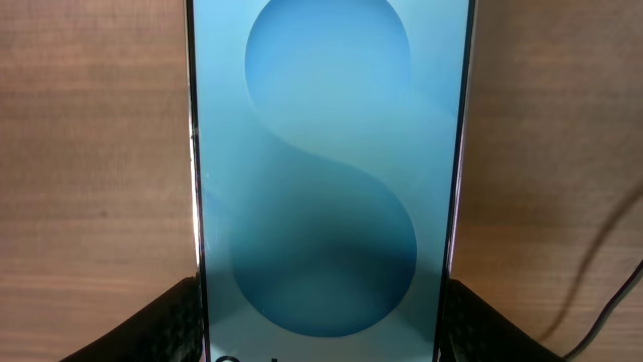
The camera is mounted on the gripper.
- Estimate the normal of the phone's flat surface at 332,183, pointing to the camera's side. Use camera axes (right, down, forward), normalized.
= x=-0.01, y=0.21, z=-0.98
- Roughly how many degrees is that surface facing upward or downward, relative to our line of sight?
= Down by 13°.
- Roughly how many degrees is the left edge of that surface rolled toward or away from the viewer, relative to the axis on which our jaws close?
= Away by 1°.
